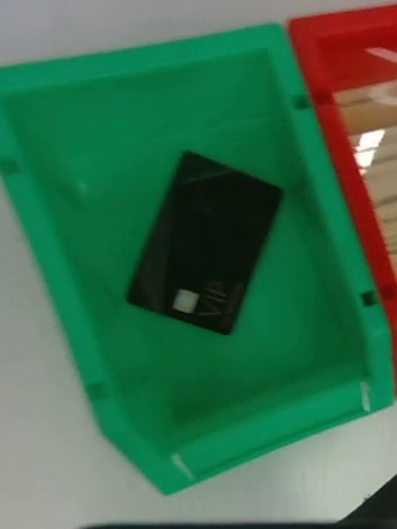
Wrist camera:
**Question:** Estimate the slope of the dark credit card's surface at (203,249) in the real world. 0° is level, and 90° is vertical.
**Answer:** 1°

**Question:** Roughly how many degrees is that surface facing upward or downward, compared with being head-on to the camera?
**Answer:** 10° upward

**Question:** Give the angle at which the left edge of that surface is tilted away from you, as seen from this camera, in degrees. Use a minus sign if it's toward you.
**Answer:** 6

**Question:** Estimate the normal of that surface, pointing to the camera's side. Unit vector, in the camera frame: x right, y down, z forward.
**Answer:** (-0.11, -0.14, -0.98)

